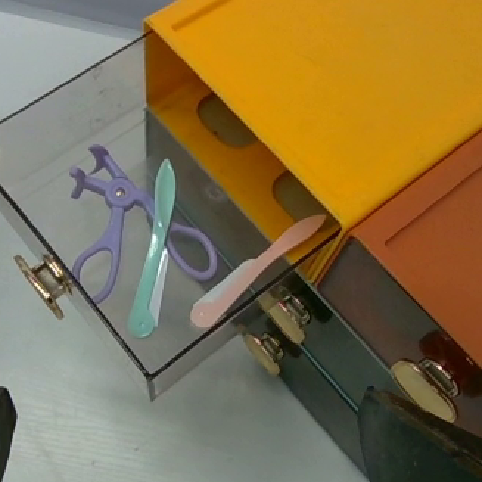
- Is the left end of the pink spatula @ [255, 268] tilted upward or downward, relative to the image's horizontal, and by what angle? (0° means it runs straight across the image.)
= Down by 40 degrees.
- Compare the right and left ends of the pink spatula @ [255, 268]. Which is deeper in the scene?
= Right.
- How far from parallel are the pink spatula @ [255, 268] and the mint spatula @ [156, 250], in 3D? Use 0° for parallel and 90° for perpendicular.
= 42 degrees.
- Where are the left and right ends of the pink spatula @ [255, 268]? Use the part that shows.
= [191, 322] and [322, 212]
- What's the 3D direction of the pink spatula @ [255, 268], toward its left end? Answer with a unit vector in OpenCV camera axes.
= [-0.71, 0.58, -0.40]
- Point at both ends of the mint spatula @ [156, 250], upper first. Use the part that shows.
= [171, 160] and [142, 338]
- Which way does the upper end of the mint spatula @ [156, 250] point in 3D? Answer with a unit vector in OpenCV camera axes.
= [0.13, -0.96, 0.25]
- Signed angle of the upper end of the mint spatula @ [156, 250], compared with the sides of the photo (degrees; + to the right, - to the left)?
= 9
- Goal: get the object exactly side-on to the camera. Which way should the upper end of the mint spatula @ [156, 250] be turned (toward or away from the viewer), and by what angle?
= Turn it toward the viewer by 13 degrees.
